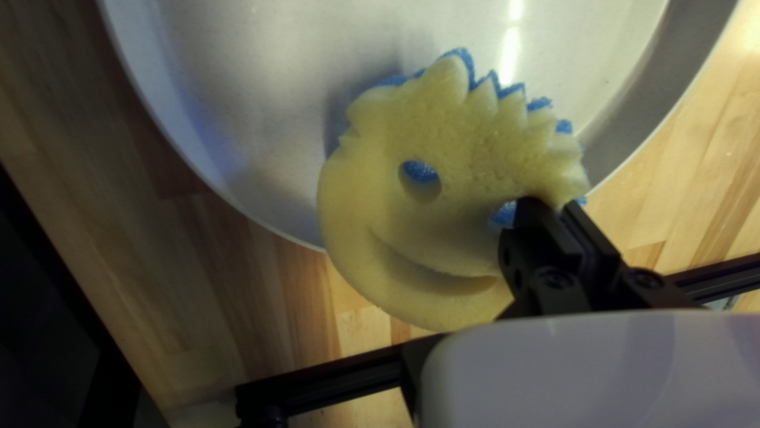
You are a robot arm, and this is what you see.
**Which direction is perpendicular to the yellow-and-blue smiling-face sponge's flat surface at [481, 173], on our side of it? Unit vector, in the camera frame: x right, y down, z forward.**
(-0.23, 0.46, -0.86)

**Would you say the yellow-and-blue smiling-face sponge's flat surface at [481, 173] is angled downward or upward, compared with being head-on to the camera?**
down

